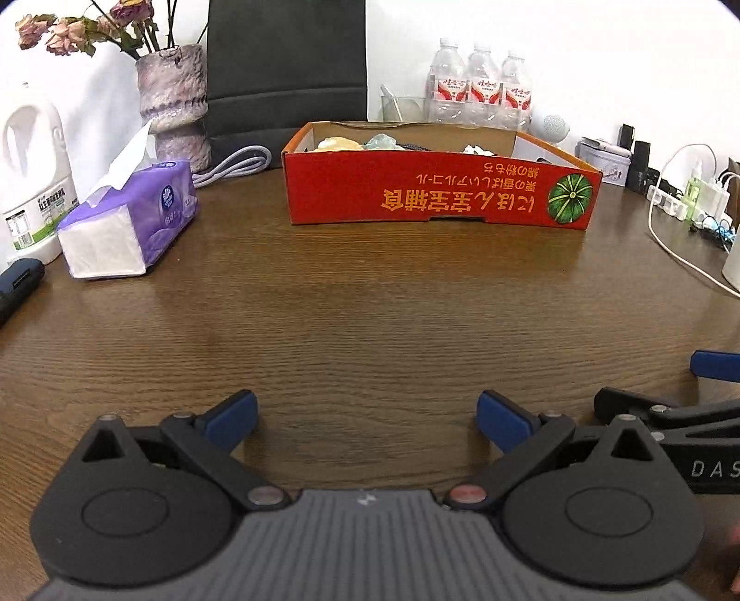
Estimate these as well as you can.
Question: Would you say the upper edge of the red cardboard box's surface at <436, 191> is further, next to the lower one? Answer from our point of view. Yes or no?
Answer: No

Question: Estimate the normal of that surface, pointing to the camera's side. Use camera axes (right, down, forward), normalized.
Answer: (0.06, 0.63, -0.77)

